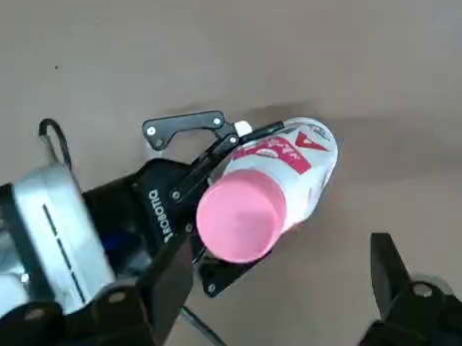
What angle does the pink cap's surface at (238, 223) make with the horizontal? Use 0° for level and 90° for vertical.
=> 3°
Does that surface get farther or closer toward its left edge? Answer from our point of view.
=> Farther
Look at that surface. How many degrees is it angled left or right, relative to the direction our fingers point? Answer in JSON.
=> {"direction": "left", "degrees": 6}
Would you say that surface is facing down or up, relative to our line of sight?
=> Down
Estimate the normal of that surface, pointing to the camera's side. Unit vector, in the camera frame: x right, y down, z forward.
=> [-0.29, 0.18, -0.94]
